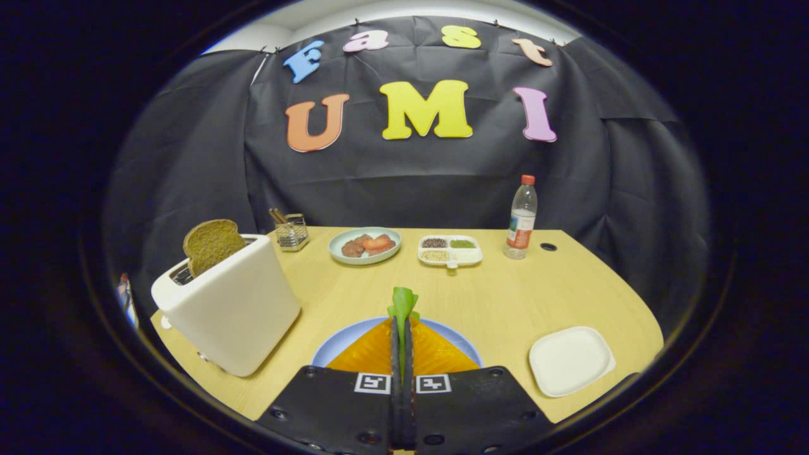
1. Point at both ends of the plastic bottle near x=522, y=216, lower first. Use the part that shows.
x=514, y=257 and x=527, y=174
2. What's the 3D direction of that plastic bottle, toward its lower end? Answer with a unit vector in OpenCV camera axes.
[-0.01, 0.96, 0.28]
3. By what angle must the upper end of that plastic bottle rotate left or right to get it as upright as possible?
turn it 1 degree left
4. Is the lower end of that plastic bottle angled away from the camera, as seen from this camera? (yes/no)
yes
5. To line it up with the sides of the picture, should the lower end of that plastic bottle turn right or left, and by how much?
turn it 9 degrees right
